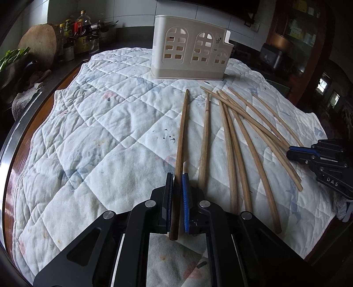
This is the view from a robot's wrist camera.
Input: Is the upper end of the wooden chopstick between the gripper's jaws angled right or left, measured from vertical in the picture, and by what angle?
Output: 5 deg right
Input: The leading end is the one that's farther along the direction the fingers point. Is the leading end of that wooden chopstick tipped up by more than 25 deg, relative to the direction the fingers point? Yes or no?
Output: yes
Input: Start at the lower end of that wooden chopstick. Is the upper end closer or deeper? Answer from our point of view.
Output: deeper
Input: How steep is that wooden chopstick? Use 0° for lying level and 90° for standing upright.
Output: 0 deg
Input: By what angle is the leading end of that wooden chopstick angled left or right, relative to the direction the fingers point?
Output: 6 deg right
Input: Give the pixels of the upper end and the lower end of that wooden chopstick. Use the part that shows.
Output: column 186, row 89 and column 172, row 240
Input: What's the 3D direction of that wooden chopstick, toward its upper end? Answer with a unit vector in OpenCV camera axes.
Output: (0.09, -0.76, 0.64)
